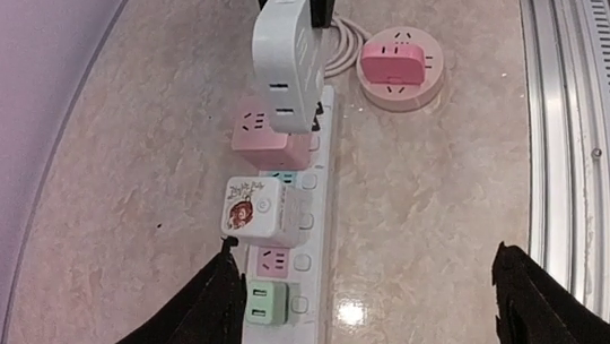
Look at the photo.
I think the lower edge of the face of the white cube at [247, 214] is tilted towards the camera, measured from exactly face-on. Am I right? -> yes
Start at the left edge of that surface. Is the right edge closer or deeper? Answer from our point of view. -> closer
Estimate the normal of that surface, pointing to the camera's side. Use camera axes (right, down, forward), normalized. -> [-0.34, -0.31, -0.89]
